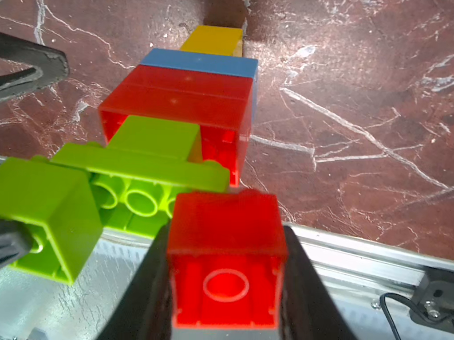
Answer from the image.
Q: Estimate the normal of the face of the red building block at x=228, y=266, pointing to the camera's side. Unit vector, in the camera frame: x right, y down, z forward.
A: x=0.04, y=0.56, z=-0.83
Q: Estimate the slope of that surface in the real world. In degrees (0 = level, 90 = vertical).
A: 20°.
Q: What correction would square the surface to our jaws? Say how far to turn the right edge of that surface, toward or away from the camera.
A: Turn it 2° toward the camera.
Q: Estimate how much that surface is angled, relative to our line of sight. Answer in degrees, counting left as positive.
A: -3
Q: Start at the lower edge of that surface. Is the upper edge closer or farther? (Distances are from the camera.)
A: Closer.
